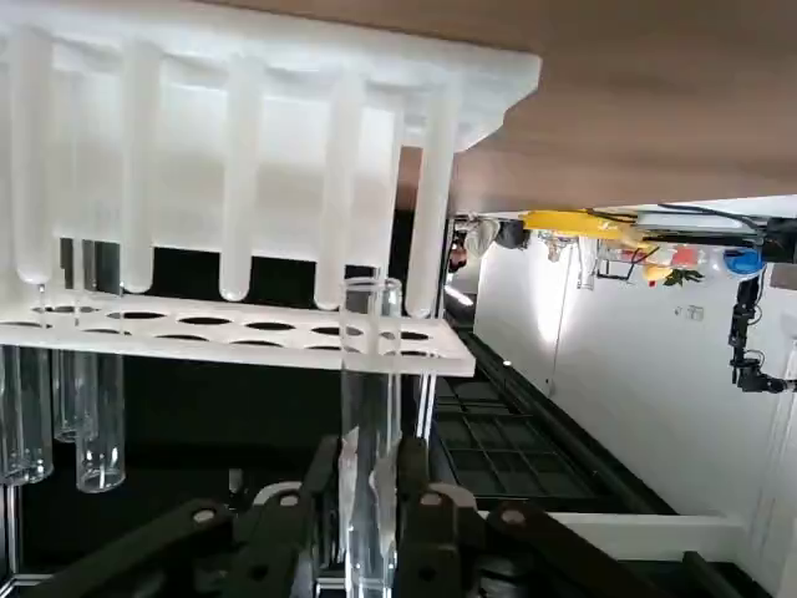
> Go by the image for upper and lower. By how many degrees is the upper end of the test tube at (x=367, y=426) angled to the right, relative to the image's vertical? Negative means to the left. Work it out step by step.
Ends: upper (x=370, y=278); lower (x=364, y=597)
Result: 1
